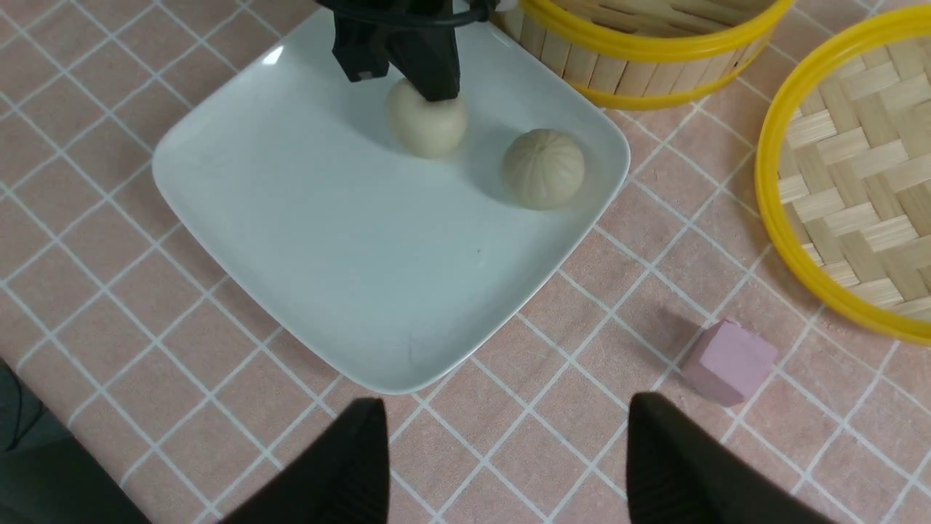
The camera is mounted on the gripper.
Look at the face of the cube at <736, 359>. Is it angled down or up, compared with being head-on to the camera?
Up
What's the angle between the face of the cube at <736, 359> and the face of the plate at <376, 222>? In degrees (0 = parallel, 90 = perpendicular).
1°
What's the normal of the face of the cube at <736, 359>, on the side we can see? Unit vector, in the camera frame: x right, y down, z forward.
x=0.01, y=-0.35, z=-0.94
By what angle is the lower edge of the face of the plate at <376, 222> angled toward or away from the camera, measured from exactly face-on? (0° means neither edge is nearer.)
Toward by 23°
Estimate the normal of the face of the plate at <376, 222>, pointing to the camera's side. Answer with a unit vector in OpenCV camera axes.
x=0.01, y=-0.34, z=-0.94
